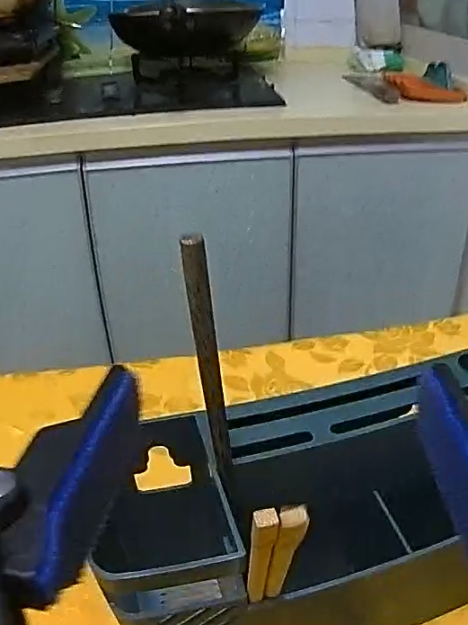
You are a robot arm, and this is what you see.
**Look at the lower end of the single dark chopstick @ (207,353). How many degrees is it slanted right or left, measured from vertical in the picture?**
Right by 9 degrees.

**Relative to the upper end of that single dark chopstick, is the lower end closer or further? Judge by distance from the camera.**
Further.

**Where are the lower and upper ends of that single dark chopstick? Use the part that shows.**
(226,471) and (190,234)

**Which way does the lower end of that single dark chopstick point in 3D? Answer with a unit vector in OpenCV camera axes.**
x=0.10, y=0.86, z=0.50

